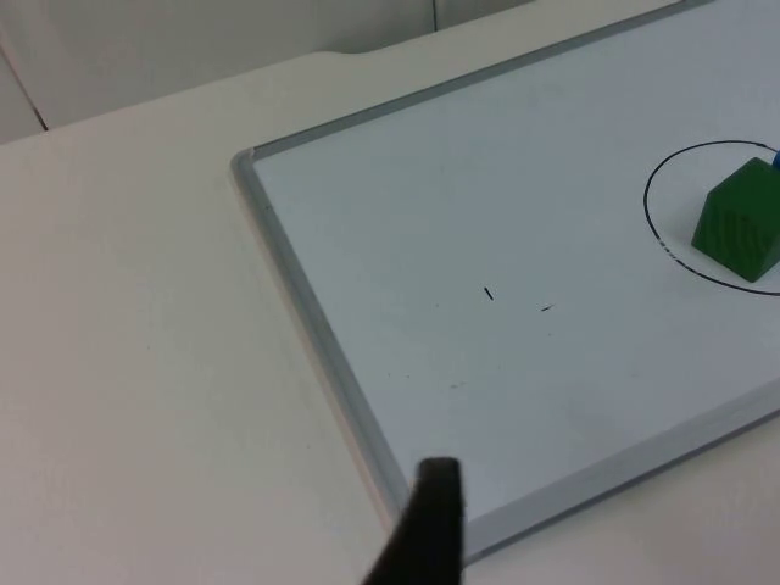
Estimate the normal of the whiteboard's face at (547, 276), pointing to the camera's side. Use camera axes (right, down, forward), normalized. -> x=-0.10, y=-0.66, z=-0.75
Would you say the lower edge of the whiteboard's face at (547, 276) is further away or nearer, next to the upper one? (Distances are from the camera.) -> Nearer.
